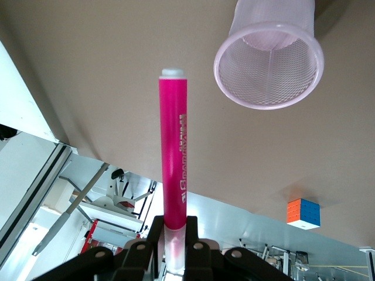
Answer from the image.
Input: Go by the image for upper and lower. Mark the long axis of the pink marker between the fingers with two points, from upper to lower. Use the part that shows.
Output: <172, 68> and <176, 272>
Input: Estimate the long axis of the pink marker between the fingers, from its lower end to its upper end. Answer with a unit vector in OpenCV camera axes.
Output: (0.00, -0.94, -0.33)
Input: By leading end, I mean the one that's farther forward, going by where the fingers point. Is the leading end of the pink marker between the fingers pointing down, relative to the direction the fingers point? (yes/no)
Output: Yes.
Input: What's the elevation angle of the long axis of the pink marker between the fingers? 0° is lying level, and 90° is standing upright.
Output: 37°.
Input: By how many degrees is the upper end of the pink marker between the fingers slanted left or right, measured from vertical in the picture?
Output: Left by 1°.
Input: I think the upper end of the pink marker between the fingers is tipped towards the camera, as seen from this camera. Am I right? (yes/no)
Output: Yes.
